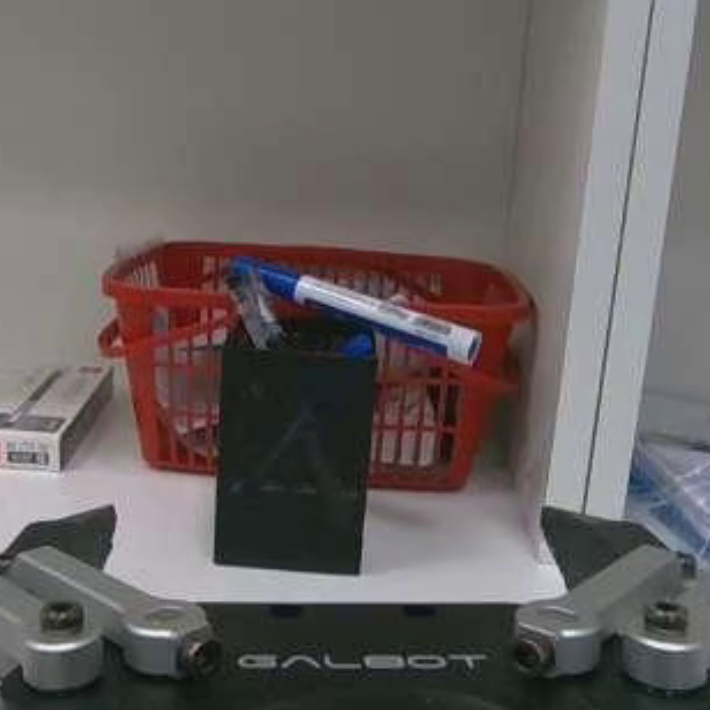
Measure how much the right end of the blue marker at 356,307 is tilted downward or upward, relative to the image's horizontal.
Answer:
downward by 19 deg
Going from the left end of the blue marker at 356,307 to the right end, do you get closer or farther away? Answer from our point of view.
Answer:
closer
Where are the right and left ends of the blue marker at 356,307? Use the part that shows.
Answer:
479,350 and 236,266
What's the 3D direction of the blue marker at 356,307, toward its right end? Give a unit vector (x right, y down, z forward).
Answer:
(0.87, 0.32, -0.37)
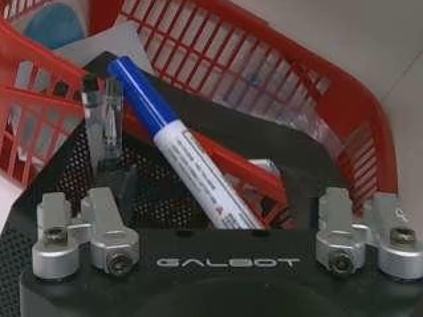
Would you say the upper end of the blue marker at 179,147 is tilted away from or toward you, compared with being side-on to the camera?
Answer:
away from me
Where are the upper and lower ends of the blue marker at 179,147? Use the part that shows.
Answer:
114,60 and 247,238
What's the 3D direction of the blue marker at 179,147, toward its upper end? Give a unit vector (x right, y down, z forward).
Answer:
(-0.60, -0.77, 0.20)
